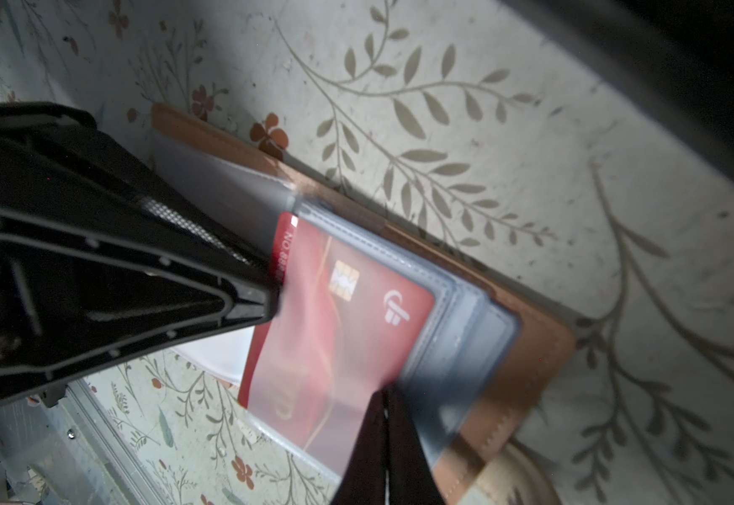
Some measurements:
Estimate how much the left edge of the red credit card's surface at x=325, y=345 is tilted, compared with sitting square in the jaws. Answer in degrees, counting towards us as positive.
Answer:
-19
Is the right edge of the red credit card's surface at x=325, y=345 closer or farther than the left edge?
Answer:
closer
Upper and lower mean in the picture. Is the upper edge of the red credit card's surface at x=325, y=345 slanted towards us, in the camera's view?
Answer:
yes
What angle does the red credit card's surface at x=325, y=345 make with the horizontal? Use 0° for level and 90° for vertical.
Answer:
5°
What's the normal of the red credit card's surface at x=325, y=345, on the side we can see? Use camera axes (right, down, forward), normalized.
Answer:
x=-0.41, y=0.21, z=-0.89
